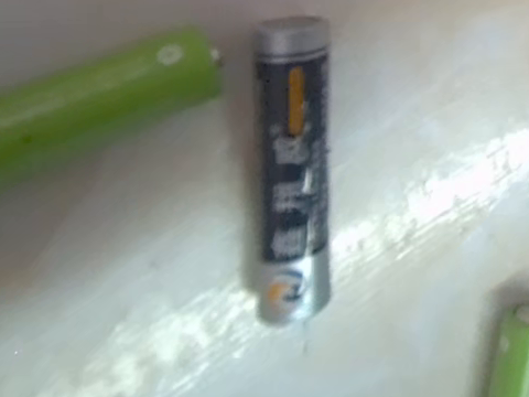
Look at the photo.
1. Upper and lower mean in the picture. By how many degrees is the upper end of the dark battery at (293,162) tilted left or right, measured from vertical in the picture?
1 deg left
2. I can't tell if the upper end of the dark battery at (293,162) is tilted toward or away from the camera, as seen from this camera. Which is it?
toward
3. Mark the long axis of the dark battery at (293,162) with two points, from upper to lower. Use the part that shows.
(291,16) and (296,321)
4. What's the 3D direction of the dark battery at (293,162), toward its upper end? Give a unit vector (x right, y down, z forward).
x=-0.10, y=-0.90, z=-0.42
